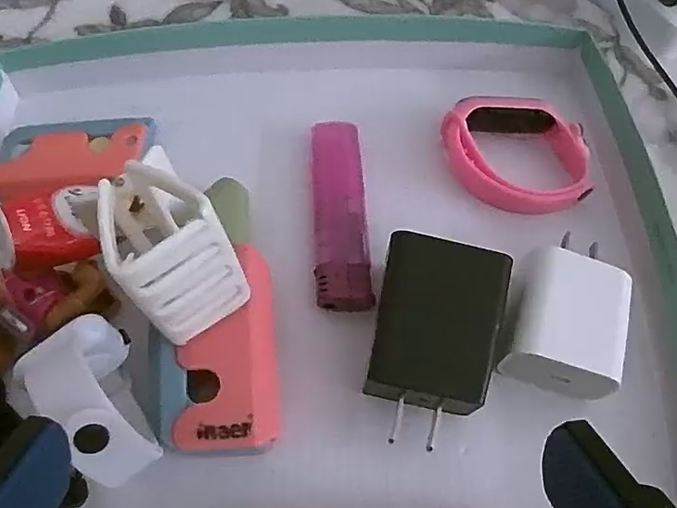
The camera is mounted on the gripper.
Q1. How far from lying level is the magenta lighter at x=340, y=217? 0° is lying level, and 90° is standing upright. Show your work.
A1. Ends: lower x=347, y=312; upper x=333, y=121
Axis, upper to lower (right, down, forward): [0.06, 0.88, -0.46]
Up: [0.03, -0.45, -0.89]
Result: 1 degree

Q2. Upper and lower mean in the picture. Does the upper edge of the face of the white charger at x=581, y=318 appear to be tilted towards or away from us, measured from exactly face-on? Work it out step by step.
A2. Normal (right, down, forward): [0.04, -0.44, -0.90]
Result: away

